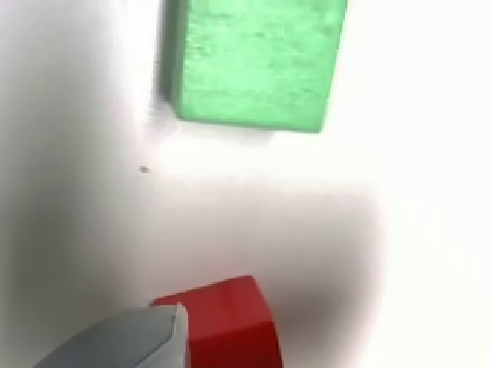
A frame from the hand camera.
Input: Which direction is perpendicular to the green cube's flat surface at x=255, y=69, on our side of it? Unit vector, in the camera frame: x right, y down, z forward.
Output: (0.18, 0.25, -0.95)
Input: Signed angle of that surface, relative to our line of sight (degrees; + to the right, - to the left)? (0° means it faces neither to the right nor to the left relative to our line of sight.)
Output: 12
